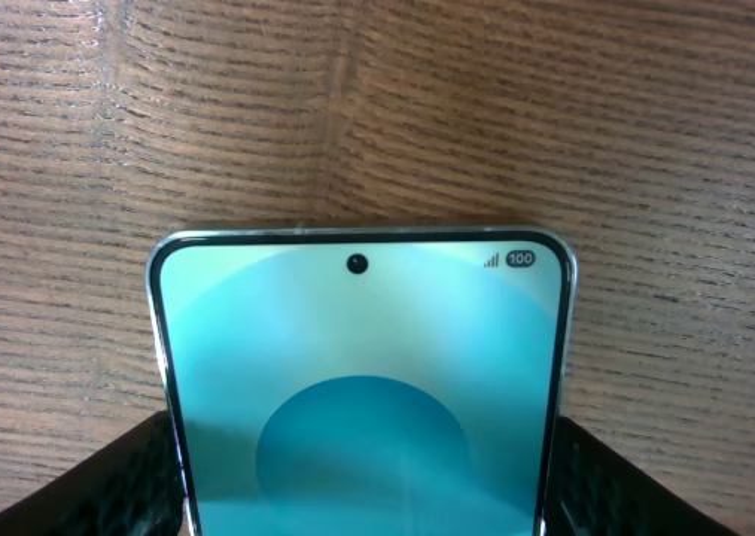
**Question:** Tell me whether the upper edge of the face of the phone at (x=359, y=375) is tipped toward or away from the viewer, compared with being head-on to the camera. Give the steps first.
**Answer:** Normal (right, down, forward): x=0.03, y=0.26, z=-0.96
Result: toward

